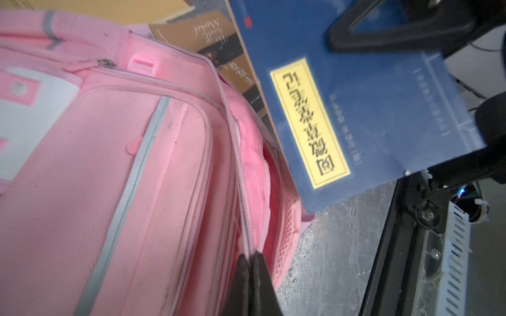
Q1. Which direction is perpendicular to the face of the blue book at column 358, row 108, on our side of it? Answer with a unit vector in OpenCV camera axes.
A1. x=-0.10, y=-0.05, z=-0.99

